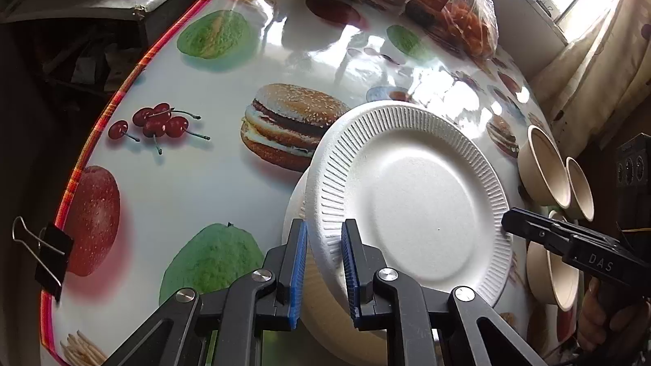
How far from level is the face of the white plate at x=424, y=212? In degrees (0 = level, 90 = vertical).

2°

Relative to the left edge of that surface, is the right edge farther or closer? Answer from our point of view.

Farther

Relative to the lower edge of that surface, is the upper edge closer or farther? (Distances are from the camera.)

Farther

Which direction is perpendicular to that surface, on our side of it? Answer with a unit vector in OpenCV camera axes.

(0.29, -0.38, -0.88)

